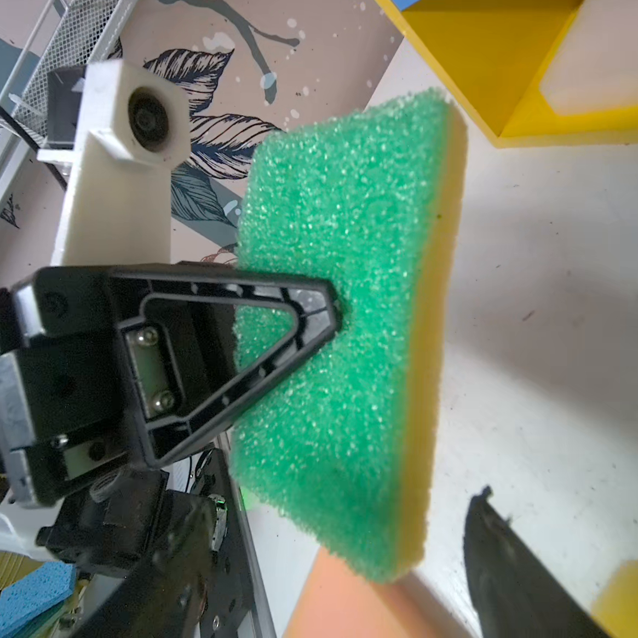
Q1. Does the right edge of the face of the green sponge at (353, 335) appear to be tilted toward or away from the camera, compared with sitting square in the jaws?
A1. Toward

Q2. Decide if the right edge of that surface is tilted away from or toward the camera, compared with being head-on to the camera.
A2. Toward

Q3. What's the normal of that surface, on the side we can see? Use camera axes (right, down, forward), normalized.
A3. (-0.61, -0.02, -0.79)

